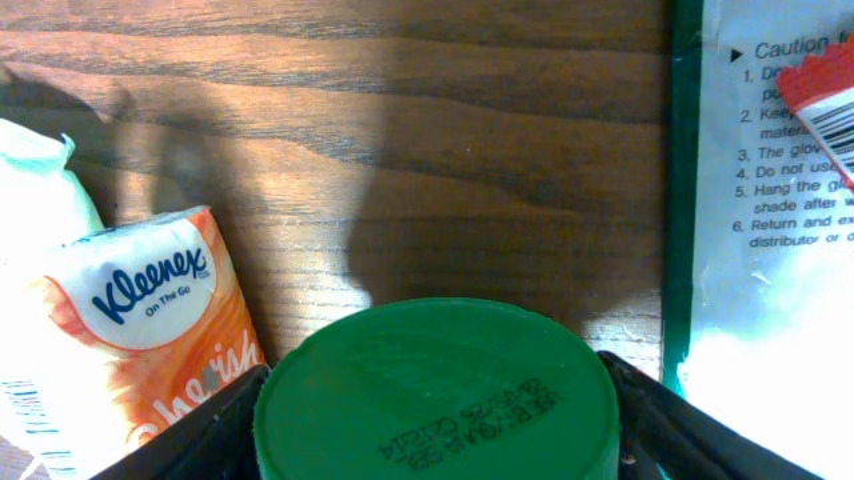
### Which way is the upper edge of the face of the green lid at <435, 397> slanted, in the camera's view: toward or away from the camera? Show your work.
Normal (right, down, forward): (-0.05, -0.86, -0.50)
Result: away

